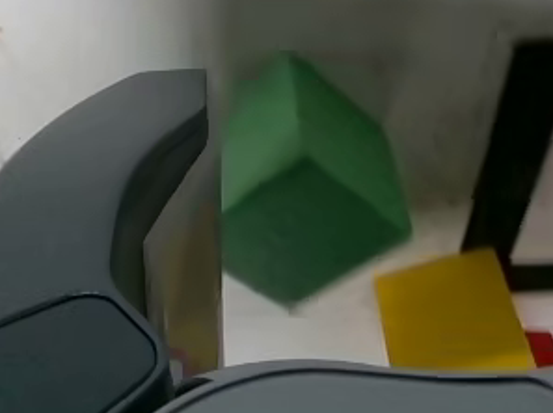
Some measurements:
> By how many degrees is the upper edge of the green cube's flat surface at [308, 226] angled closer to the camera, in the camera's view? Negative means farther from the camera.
43
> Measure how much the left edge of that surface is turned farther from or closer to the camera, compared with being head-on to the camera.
closer to the camera by 4°
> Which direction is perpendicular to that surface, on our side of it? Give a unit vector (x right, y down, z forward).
x=0.02, y=0.66, z=-0.75
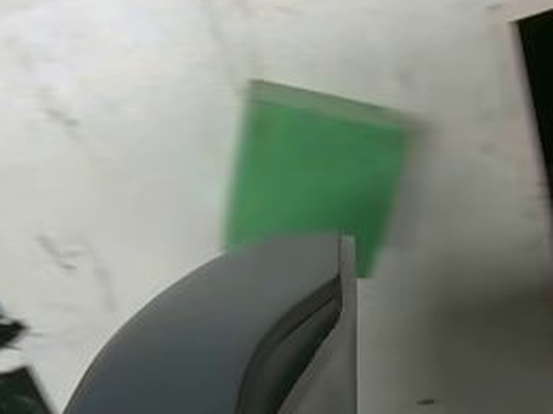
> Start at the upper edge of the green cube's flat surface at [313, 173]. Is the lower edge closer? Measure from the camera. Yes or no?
no
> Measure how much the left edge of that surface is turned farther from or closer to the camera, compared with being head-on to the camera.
closer to the camera by 6°
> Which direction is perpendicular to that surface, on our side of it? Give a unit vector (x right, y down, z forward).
x=0.06, y=0.23, z=-0.97
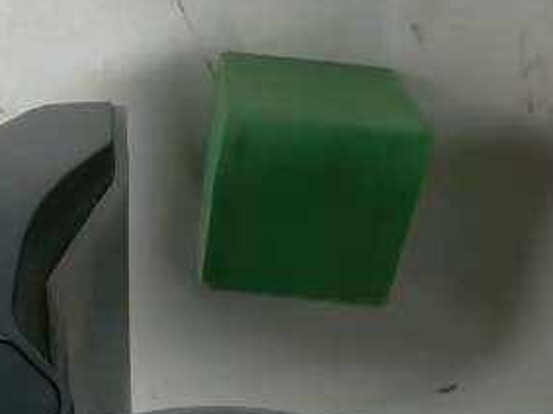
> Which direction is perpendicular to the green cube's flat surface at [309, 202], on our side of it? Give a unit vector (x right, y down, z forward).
x=0.08, y=0.44, z=-0.89
